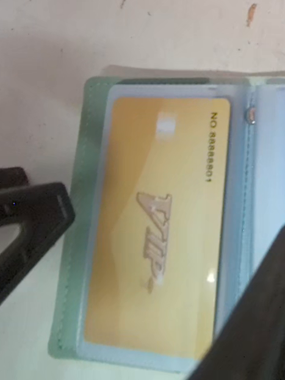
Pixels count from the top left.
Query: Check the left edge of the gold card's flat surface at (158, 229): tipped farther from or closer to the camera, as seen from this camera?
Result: Farther
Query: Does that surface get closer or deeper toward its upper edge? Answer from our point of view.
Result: Closer
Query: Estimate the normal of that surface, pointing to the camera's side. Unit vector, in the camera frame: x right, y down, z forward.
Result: x=-0.63, y=0.11, z=-0.77
